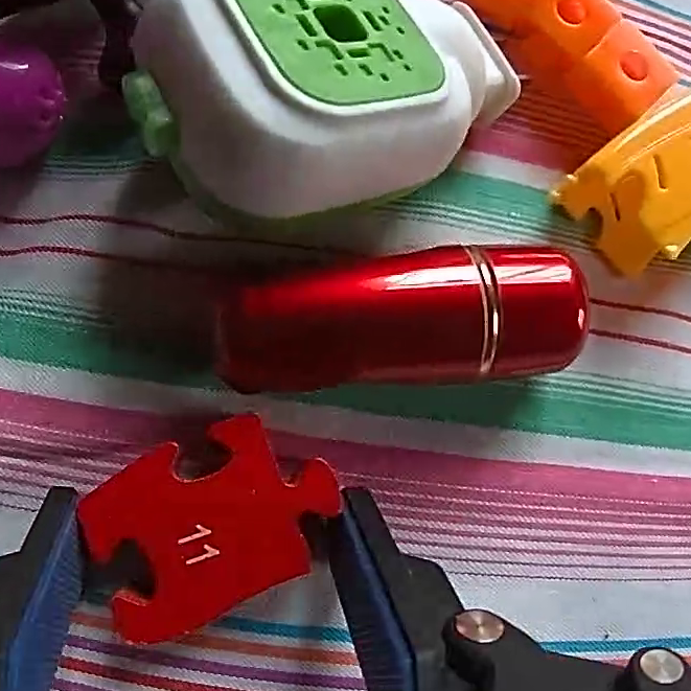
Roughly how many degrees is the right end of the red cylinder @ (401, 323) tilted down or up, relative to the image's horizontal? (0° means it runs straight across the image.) 6° up
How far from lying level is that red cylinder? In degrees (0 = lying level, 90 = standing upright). 3°
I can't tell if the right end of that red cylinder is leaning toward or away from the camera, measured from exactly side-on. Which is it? Away
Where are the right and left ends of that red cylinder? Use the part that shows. (587, 302) and (214, 342)
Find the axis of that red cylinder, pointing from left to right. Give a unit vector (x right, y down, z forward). [0.99, -0.10, 0.12]
